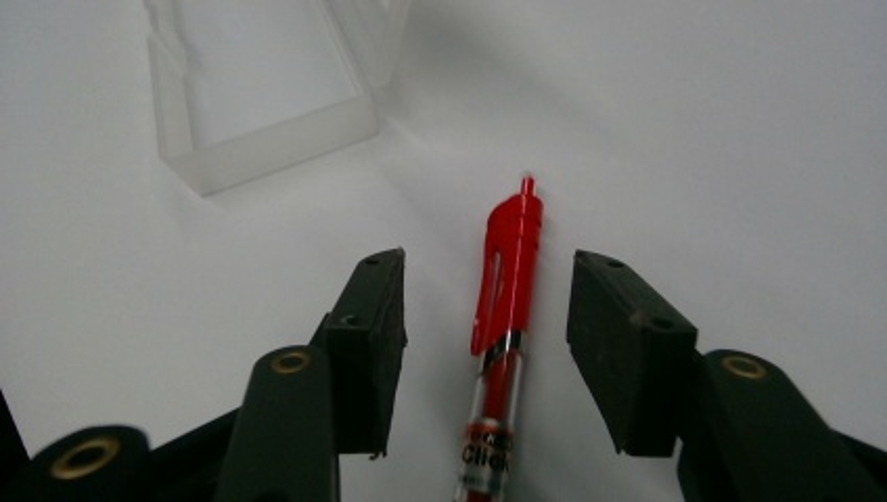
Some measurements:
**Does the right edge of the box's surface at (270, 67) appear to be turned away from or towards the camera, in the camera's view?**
towards

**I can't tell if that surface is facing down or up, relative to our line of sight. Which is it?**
up

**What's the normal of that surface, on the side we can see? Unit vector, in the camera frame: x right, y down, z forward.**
x=-0.08, y=-0.49, z=-0.87

